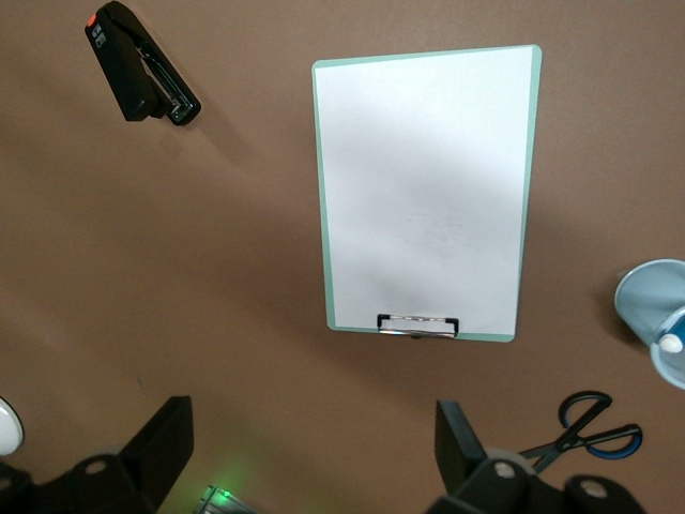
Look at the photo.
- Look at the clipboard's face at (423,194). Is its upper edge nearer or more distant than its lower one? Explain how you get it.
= Normal (right, down, forward): (-0.24, 0.30, -0.92)
Result: nearer
